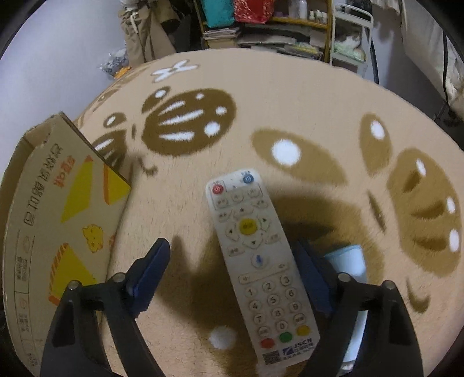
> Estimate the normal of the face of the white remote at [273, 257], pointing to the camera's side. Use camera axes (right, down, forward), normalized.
[-0.15, -0.44, -0.89]
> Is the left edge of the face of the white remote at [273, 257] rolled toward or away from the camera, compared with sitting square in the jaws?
away
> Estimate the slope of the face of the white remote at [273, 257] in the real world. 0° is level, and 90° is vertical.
1°
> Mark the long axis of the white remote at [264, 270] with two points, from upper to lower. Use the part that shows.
[232, 172] and [293, 364]
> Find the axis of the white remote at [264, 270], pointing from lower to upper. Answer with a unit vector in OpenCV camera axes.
[-0.27, -0.84, 0.46]
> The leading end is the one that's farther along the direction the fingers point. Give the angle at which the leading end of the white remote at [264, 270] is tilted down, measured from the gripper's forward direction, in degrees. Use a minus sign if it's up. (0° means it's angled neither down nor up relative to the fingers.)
-48
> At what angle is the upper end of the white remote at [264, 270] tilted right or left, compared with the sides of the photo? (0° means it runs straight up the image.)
18° left
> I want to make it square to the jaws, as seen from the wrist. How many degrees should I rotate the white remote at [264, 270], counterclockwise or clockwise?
turn it 21° clockwise
